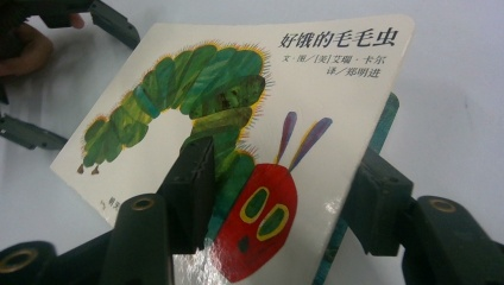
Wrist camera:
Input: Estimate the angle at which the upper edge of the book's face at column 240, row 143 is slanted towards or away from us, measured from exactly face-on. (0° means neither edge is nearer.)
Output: Away from us by 26 degrees
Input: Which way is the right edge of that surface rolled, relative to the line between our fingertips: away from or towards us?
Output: Towards us
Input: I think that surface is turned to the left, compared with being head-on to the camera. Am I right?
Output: Yes
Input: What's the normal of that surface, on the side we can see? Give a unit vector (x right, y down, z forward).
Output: [-0.43, -0.40, -0.81]
